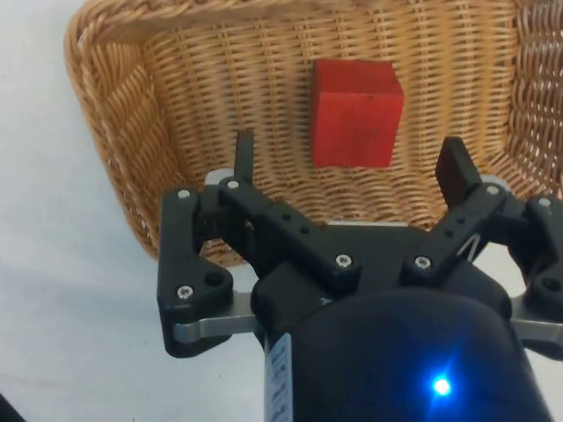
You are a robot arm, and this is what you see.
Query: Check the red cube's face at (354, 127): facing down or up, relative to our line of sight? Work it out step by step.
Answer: Normal (right, down, forward): (-0.05, 0.65, -0.76)
Result: down
